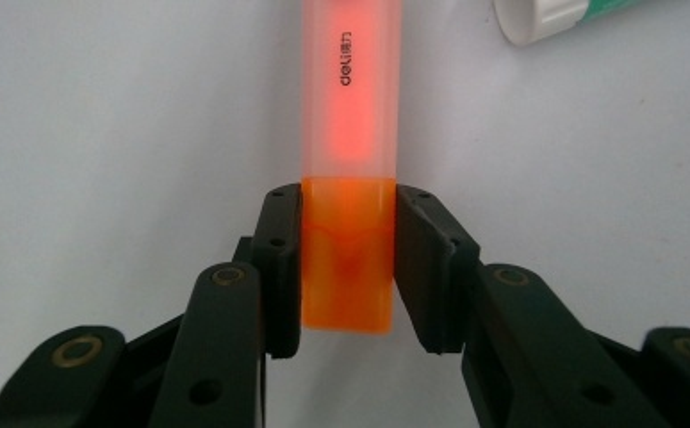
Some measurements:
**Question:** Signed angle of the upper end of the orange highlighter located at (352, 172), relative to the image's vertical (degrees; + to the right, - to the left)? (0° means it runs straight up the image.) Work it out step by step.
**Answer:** Ends: upper (356, 0); lower (348, 330)
Result: 1

